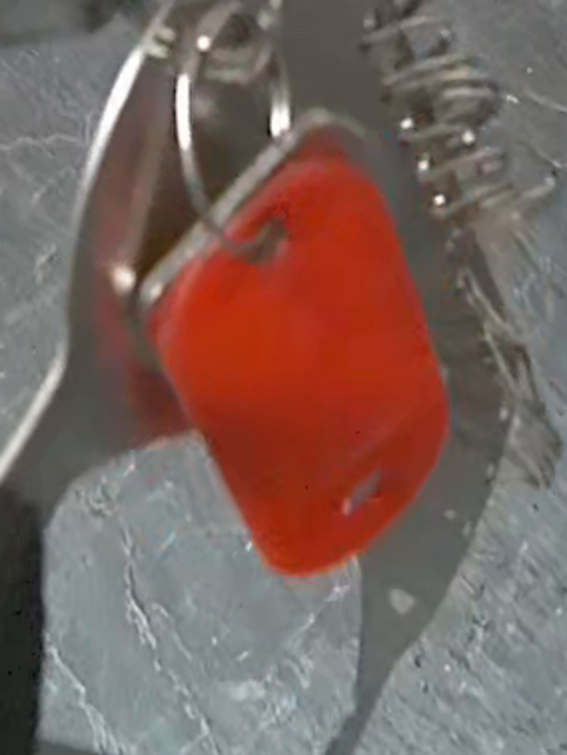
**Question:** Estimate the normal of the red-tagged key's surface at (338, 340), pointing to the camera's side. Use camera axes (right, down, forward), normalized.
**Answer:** [0.14, 0.52, -0.84]

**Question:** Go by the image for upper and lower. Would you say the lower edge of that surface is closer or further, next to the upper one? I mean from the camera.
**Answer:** further

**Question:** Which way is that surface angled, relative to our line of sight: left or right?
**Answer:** right

